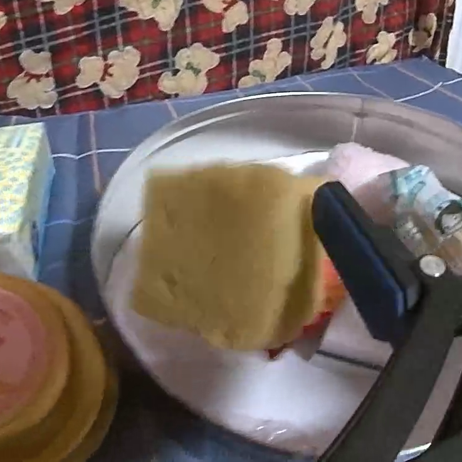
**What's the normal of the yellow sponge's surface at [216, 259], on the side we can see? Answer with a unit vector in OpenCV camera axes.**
[-0.33, 0.12, -0.93]

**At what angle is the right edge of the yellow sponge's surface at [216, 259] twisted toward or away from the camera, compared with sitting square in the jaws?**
32° toward

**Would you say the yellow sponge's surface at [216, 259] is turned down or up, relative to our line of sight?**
Down

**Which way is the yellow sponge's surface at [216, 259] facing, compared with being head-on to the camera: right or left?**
Left

